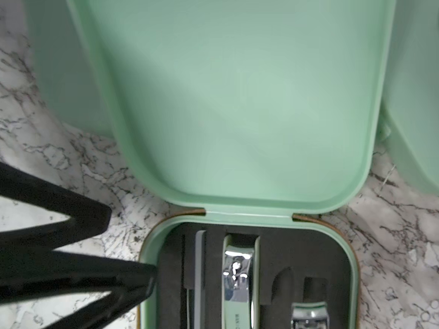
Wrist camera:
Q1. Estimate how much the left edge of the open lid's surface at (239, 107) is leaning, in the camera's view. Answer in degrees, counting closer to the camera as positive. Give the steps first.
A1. Normal (right, down, forward): (-0.35, 0.32, -0.88)
Result: -17

